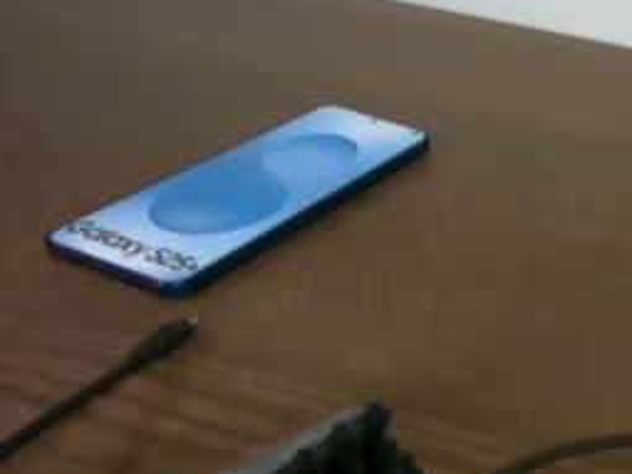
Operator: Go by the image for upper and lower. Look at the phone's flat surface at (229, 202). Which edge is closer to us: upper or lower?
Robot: the lower edge
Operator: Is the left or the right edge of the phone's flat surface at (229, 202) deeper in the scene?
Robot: the left edge
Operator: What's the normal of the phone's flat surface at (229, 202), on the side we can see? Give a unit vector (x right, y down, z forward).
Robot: x=-0.14, y=-0.82, z=-0.55
